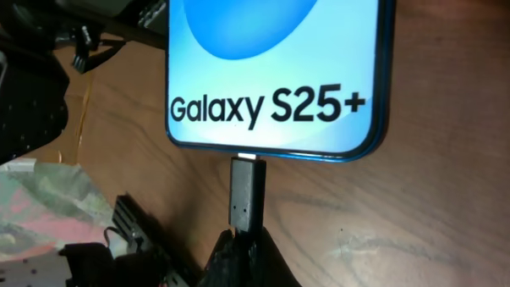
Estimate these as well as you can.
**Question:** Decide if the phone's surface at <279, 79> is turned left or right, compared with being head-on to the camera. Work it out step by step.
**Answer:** Normal (right, down, forward): x=-0.51, y=0.06, z=-0.86
Result: Left.

